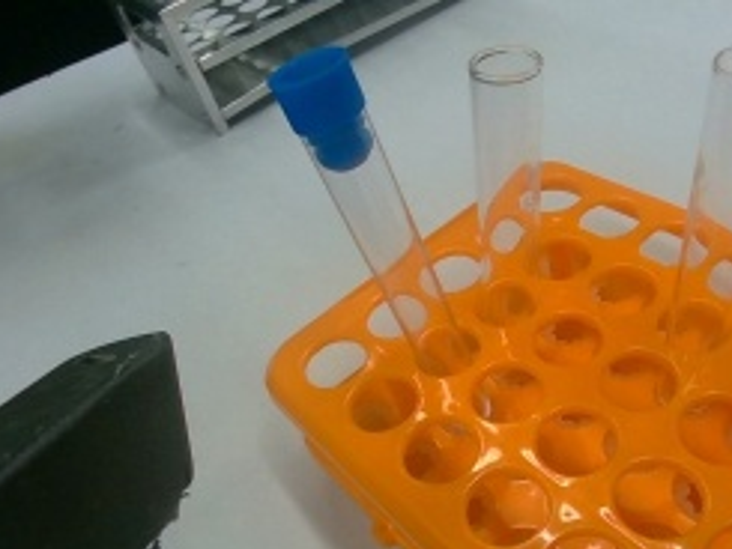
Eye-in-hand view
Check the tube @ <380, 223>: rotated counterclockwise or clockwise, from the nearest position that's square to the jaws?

CCW

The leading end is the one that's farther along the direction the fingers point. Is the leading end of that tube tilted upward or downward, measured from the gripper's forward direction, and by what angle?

58 degrees down

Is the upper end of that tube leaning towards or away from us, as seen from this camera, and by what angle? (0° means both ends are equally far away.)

36 degrees towards

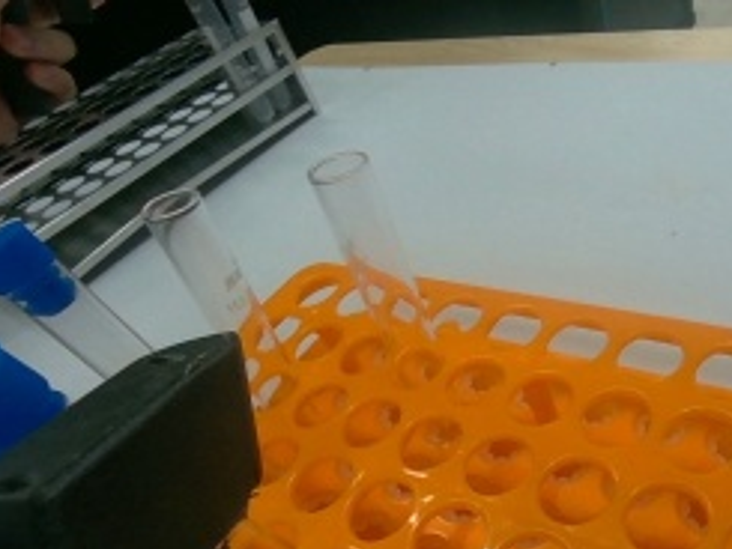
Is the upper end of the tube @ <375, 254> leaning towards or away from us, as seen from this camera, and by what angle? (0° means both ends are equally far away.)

35 degrees towards

